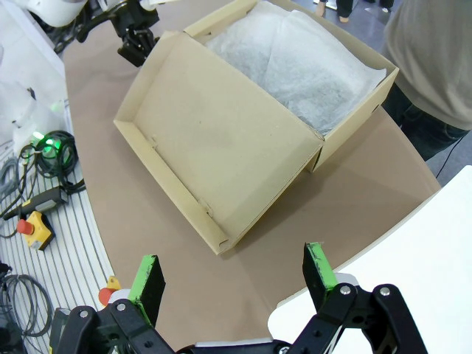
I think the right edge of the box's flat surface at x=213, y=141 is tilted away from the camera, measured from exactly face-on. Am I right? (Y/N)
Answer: N
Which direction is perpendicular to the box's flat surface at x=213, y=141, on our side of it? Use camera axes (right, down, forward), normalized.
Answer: (-0.52, 0.06, -0.85)
